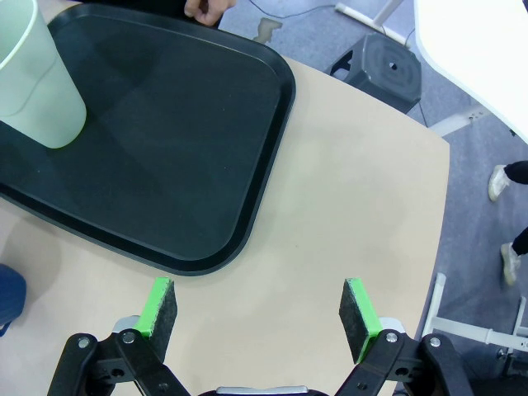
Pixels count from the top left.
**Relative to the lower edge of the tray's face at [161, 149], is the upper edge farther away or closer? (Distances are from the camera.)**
Farther away

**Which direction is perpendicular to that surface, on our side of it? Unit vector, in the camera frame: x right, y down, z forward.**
x=0.20, y=-0.14, z=-0.97

